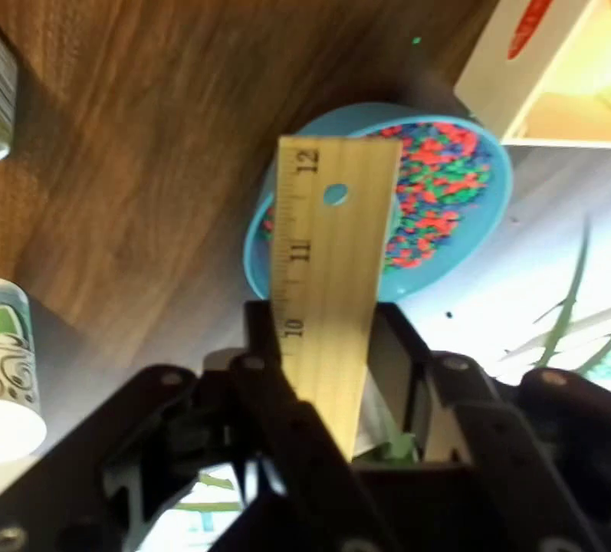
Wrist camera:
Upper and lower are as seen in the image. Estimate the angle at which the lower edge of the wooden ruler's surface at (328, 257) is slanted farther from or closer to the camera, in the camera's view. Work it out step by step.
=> Normal (right, down, forward): (0.13, 0.39, -0.91)
Result: 21 degrees farther
